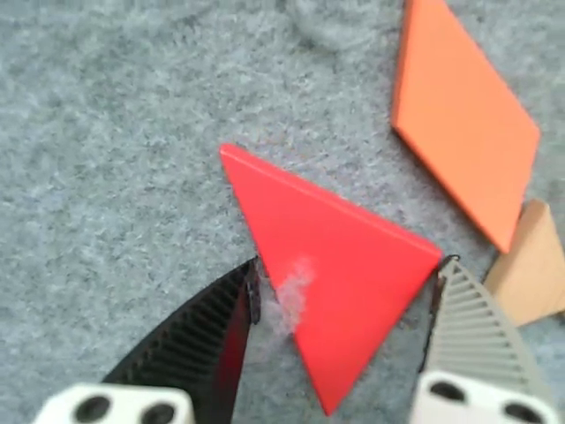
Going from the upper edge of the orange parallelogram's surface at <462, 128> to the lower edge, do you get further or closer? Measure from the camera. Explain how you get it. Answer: Normal (right, down, forward): (-0.03, 0.32, -0.95)
Result: further
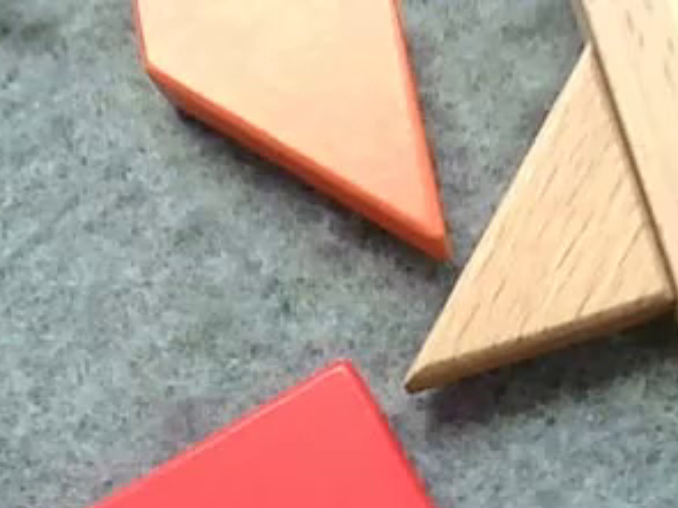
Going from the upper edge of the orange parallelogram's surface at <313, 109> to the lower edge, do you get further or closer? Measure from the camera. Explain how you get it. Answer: Normal (right, down, forward): (-0.24, -0.32, -0.92)
Result: closer
